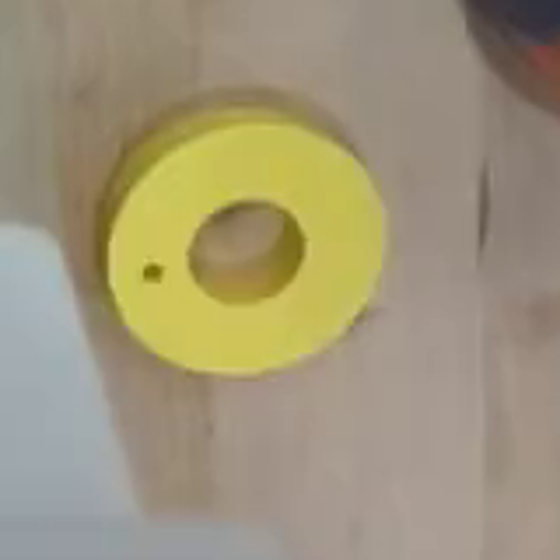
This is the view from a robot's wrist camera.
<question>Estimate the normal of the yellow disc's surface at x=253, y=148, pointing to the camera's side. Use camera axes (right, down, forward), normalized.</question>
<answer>(0.38, 0.43, -0.82)</answer>
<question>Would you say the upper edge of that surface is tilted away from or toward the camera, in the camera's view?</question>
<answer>Toward</answer>
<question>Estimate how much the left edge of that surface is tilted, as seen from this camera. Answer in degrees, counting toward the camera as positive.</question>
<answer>24</answer>
